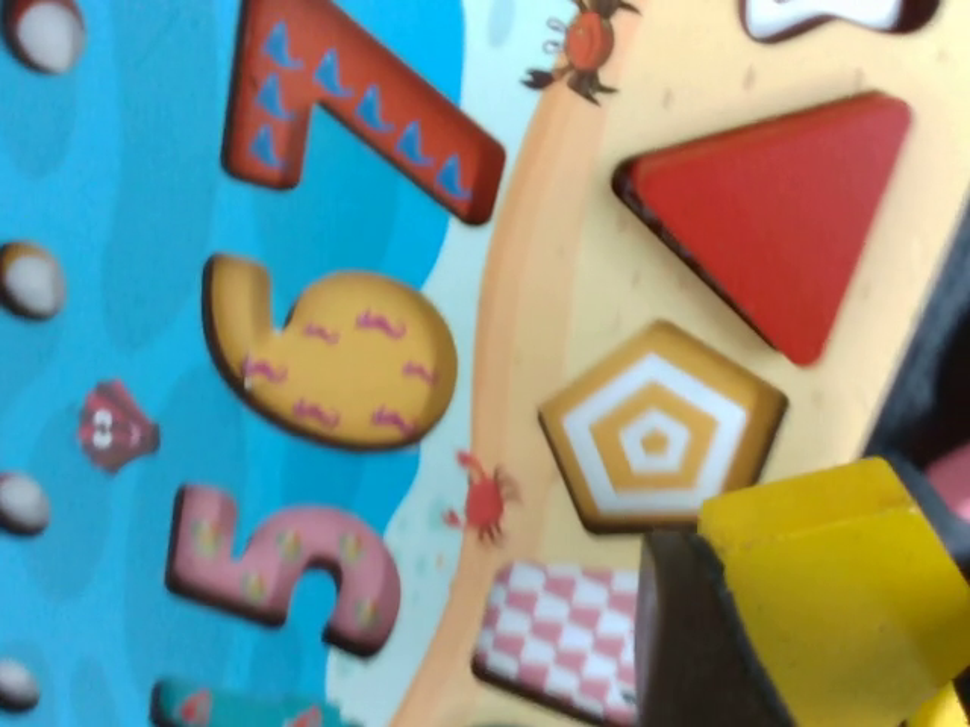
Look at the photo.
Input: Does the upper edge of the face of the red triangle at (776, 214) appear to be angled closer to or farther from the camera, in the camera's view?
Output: Closer.
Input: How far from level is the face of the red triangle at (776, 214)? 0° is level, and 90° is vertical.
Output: 3°.
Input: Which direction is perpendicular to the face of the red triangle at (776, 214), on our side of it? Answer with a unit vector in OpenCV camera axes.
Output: (-0.03, 0.34, -0.94)
